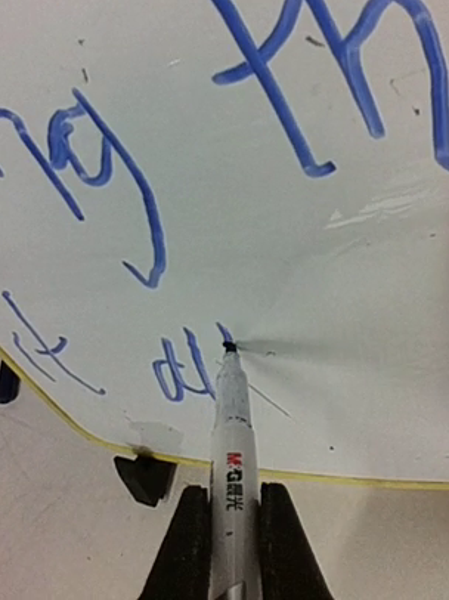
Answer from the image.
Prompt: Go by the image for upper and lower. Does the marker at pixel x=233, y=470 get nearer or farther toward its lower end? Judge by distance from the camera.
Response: Nearer.

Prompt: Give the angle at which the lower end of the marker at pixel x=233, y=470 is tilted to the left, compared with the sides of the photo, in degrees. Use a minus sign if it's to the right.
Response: -2

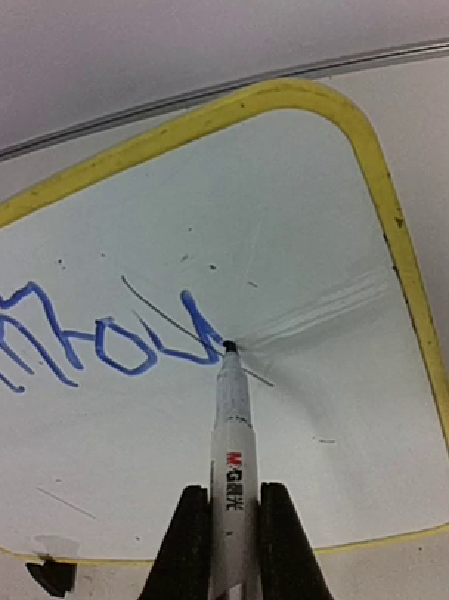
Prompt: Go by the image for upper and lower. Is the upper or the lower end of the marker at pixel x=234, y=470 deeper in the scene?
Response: The upper end.

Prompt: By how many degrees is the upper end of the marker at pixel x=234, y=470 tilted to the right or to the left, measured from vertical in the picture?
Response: 1° to the left.

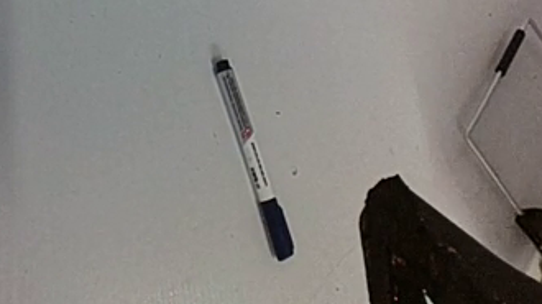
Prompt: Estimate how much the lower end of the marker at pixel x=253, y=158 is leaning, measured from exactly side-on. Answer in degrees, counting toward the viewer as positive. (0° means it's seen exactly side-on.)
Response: 0

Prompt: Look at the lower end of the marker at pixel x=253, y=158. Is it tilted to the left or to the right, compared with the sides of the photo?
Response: To the right.

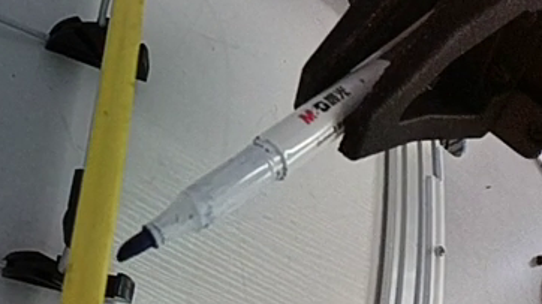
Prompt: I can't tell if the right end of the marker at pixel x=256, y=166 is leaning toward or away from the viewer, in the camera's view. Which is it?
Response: Away from the viewer.

